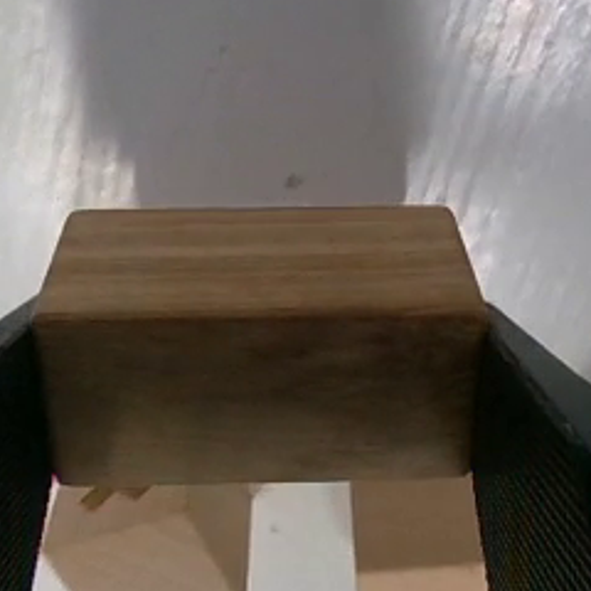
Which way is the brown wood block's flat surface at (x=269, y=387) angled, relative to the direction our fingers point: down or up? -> Up.
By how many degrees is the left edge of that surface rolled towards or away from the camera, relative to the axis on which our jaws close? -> 2 deg towards the camera.
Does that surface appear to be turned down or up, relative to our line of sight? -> Down.
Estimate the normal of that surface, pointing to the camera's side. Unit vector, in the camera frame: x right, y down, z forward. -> (0.01, 0.53, -0.85)
